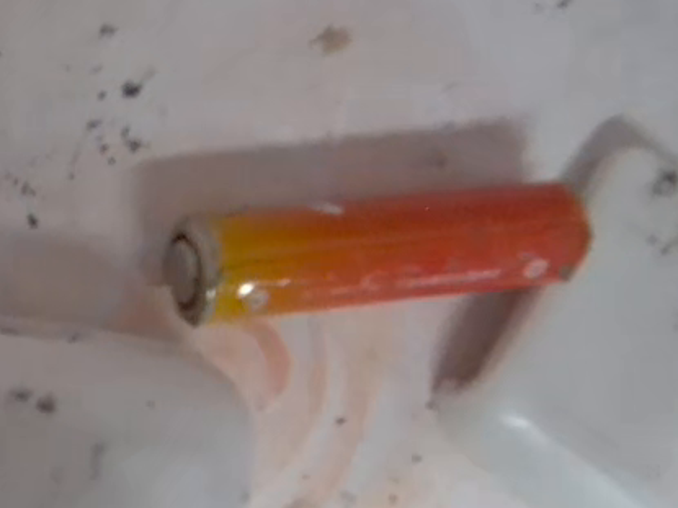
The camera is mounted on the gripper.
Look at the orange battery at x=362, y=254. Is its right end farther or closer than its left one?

farther

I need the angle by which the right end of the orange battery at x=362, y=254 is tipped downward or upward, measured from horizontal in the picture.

upward by 6 degrees

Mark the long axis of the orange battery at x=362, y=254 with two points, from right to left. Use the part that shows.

x=589, y=229 and x=164, y=276

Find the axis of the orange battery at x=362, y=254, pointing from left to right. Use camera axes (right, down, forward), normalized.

[0.86, -0.08, 0.50]

